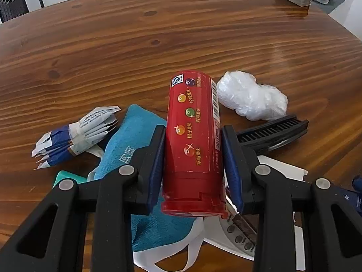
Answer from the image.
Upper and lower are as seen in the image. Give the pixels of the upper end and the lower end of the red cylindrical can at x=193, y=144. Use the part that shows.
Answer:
x=193, y=70 and x=192, y=216
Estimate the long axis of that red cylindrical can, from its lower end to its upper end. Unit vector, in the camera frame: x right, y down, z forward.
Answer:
[0.04, -0.92, 0.39]
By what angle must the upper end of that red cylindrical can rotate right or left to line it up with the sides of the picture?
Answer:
Turn it left by 1°
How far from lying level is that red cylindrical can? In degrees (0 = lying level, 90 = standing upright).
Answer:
7°
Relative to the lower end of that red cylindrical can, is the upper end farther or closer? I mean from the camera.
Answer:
Farther
